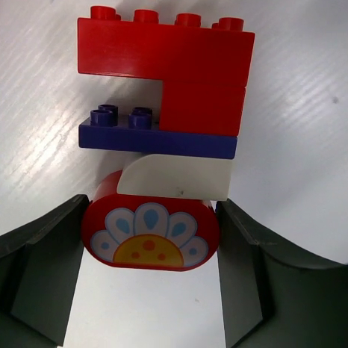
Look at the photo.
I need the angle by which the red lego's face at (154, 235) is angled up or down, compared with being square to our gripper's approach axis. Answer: up by 32°
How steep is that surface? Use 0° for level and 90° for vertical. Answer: 3°
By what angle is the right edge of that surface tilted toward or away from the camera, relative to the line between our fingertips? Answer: 0°
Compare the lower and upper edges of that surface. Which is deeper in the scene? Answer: lower
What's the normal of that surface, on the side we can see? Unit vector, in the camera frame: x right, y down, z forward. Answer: [0.04, 0.33, -0.94]
